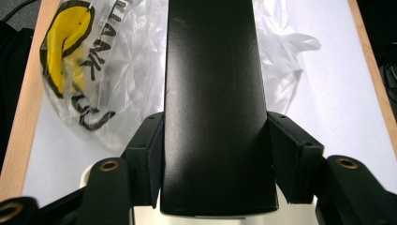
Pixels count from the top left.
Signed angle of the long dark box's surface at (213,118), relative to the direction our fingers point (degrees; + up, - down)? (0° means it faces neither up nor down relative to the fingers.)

34

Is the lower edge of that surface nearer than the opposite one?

yes

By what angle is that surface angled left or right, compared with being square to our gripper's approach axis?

2 deg right

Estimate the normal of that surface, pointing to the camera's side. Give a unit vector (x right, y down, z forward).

x=0.04, y=-0.29, z=-0.96

